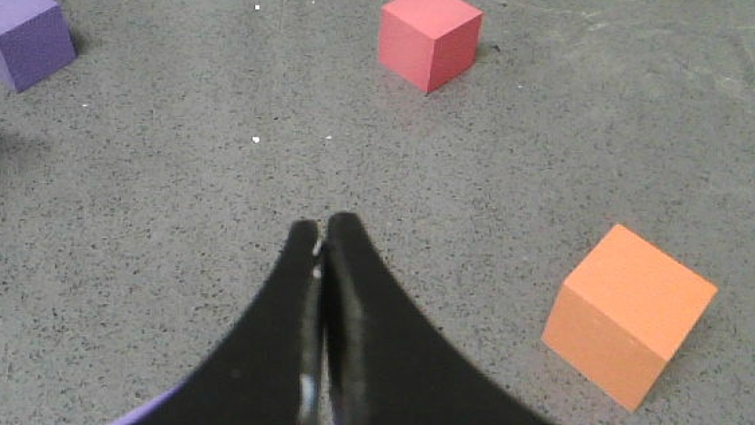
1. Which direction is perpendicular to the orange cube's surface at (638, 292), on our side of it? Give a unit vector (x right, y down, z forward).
(0.07, -0.62, -0.78)
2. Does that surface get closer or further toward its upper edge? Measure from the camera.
Further
